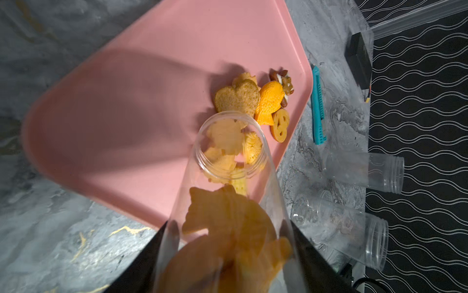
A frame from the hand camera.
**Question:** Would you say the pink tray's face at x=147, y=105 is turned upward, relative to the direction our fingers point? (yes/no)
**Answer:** yes

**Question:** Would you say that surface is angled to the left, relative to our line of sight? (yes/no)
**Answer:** no

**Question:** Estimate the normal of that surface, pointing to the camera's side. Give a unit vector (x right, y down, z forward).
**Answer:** [0.63, 0.07, -0.77]

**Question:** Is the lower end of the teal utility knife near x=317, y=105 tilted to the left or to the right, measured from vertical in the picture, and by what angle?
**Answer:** to the right by 2 deg

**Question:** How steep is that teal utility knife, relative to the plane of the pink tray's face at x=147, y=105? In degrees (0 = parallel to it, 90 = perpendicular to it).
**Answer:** 1 deg

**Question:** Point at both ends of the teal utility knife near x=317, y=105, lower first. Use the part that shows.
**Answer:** x=319, y=144 and x=315, y=63

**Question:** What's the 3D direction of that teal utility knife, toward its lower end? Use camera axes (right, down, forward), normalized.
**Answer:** [0.09, 0.99, 0.12]

